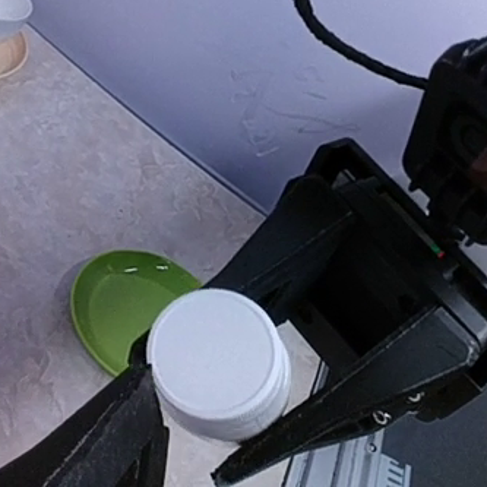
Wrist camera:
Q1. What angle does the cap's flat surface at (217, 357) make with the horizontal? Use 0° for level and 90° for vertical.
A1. 34°

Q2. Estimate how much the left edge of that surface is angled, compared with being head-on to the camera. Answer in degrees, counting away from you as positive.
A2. 3

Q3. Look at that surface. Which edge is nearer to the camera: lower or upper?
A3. lower

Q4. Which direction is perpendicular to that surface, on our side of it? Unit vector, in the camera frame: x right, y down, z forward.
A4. x=0.00, y=-0.49, z=-0.87

